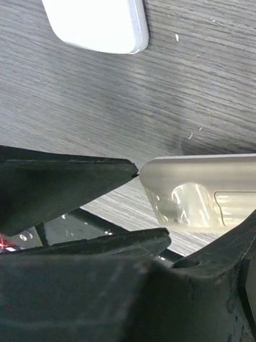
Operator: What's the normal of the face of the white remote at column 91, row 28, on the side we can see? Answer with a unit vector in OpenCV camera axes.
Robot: x=-0.67, y=0.52, z=-0.53
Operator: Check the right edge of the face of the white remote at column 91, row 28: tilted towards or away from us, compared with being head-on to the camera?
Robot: Towards
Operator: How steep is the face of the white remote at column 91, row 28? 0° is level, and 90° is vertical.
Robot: 3 deg
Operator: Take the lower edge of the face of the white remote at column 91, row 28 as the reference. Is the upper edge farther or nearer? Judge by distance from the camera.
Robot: Nearer
